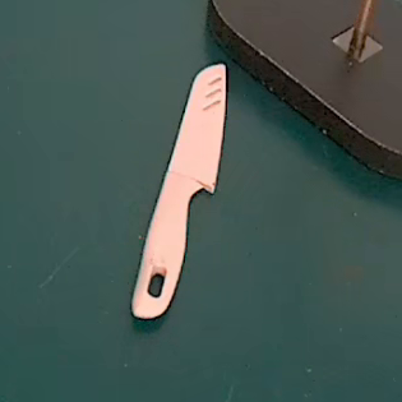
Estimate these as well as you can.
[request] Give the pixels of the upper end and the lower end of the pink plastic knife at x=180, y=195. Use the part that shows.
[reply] x=220, y=63 and x=142, y=319
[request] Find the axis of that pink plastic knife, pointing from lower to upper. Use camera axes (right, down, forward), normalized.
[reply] (0.21, -0.66, 0.72)
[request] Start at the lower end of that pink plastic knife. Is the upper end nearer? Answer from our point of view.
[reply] no
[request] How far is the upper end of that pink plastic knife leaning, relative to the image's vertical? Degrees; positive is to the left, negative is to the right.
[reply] -17
